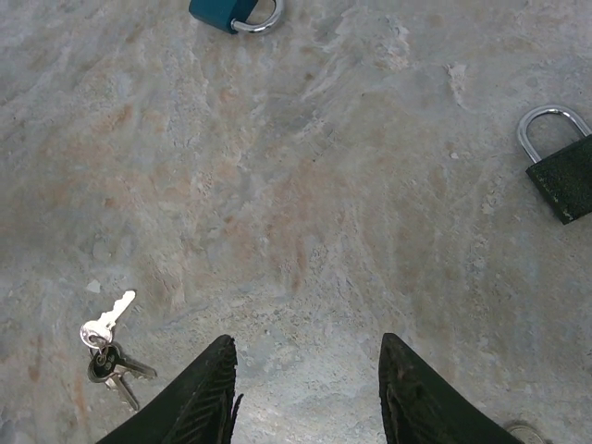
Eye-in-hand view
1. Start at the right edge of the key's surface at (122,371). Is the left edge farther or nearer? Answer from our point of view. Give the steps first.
Normal (right, down, forward): (-0.23, -0.13, -0.96)
Result: Farther
